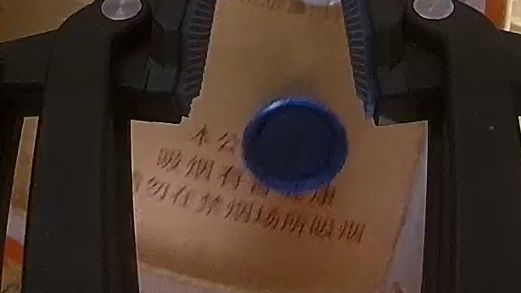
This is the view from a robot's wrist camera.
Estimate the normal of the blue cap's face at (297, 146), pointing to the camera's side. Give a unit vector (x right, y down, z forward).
(-0.18, 0.22, -0.96)

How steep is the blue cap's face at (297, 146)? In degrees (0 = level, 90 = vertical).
9 degrees

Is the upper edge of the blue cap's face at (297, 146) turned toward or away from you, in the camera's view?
Toward

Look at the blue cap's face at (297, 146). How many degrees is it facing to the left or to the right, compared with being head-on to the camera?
Left by 6 degrees

